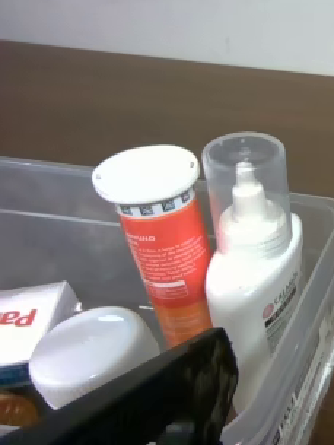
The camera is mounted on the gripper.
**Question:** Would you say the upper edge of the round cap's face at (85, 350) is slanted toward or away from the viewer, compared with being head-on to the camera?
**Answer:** Away.

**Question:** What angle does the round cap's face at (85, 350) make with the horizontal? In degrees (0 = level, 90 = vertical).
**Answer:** 4°.

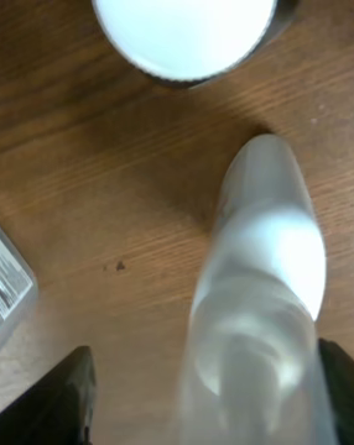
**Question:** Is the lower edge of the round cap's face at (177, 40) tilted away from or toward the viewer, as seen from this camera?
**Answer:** Away.

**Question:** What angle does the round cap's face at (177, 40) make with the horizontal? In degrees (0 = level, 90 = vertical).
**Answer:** 10°.

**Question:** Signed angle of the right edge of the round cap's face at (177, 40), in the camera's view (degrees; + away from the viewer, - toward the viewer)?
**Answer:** -5

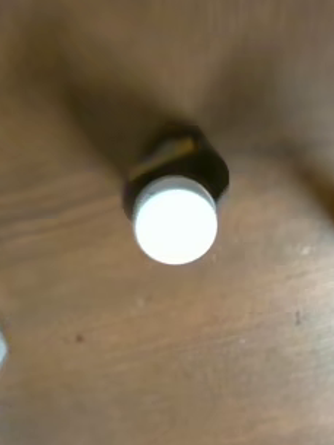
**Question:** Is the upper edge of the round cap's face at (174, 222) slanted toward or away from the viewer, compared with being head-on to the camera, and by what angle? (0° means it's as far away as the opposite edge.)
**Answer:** 25° toward.

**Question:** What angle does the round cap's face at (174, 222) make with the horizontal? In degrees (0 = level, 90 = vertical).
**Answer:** 8°.

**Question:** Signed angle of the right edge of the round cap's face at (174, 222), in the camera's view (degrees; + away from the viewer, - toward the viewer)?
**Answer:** 4

